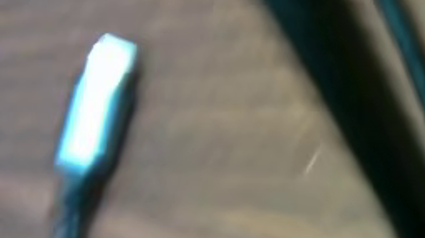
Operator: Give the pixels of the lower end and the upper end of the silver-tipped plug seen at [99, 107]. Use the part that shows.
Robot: [78, 177] and [119, 37]
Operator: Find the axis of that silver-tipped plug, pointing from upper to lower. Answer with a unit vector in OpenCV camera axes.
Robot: [-0.30, 0.89, 0.35]
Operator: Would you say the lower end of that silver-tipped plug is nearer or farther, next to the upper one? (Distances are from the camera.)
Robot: Farther.
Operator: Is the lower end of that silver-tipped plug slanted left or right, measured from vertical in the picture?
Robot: Left.
